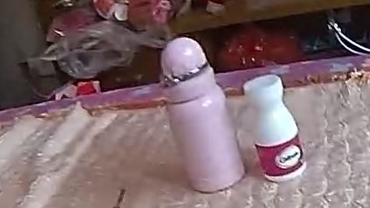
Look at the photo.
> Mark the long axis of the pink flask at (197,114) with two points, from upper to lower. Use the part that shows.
(175,38) and (221,189)
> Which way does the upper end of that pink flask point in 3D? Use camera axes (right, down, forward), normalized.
[-0.29, -0.92, -0.28]
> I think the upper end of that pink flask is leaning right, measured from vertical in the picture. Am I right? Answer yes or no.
No.
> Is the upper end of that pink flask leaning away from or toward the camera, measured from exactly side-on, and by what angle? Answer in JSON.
{"direction": "toward", "degrees": 18}
